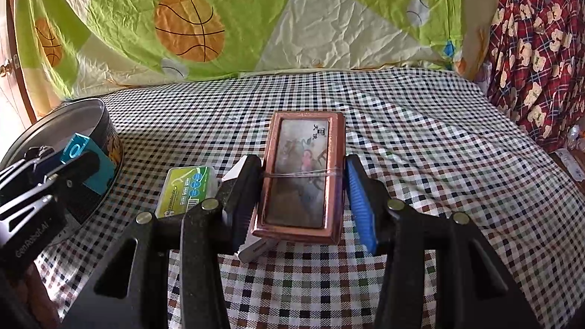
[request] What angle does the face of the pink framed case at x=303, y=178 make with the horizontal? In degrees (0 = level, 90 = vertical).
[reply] 25 degrees
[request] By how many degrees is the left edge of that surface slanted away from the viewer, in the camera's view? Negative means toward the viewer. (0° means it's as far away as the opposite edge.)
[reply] 8
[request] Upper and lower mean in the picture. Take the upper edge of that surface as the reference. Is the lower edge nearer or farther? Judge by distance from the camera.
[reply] nearer
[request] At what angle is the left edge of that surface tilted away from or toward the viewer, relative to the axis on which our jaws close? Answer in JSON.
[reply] {"direction": "away", "degrees": 8}
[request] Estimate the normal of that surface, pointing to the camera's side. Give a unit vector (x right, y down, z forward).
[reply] (-0.17, -0.37, -0.91)
